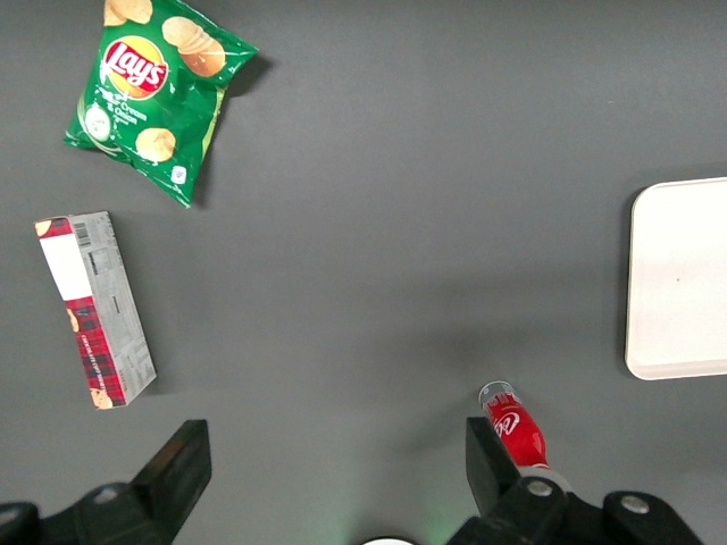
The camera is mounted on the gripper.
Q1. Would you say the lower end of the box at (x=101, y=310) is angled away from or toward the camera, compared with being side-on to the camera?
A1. away from the camera

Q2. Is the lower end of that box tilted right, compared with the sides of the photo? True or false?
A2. true

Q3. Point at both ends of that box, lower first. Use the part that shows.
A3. (x=128, y=404) and (x=73, y=214)

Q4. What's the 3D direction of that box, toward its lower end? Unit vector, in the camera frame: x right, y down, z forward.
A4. [0.16, 0.97, 0.19]

